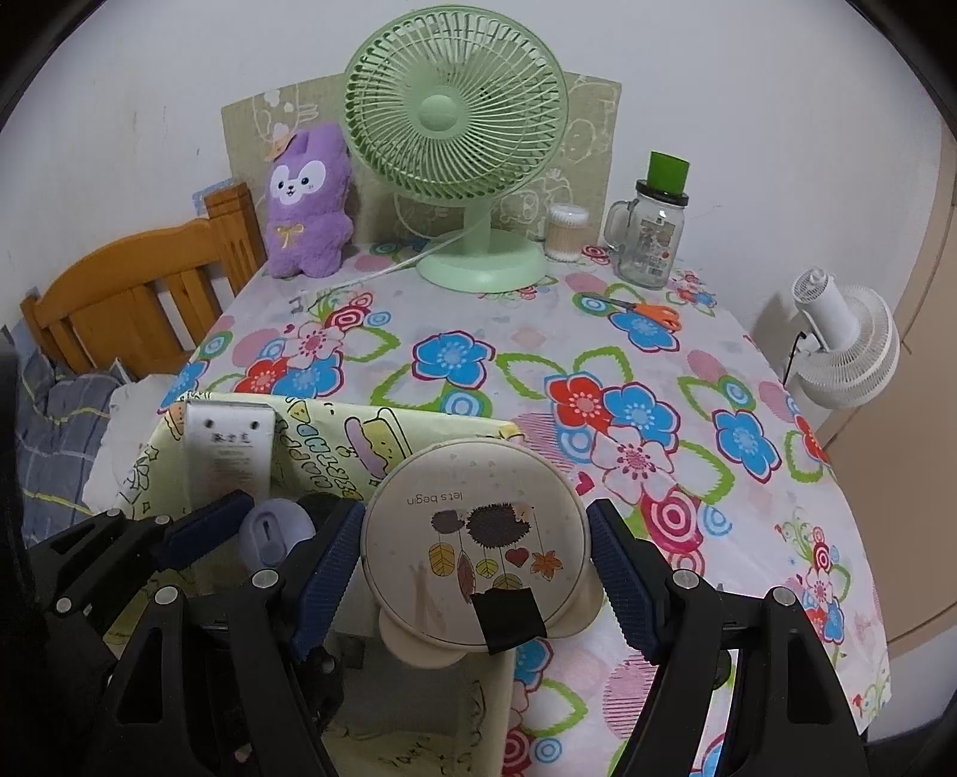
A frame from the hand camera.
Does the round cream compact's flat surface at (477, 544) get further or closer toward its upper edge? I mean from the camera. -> Further
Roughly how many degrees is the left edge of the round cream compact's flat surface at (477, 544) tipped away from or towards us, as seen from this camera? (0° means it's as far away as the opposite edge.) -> 1 deg away
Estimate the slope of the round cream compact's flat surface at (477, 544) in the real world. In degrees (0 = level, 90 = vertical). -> 5 deg
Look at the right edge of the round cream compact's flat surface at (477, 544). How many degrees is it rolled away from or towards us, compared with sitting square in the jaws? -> 1 deg towards
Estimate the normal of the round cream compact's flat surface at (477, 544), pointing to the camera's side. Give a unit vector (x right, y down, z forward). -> x=-0.01, y=-0.65, z=-0.76
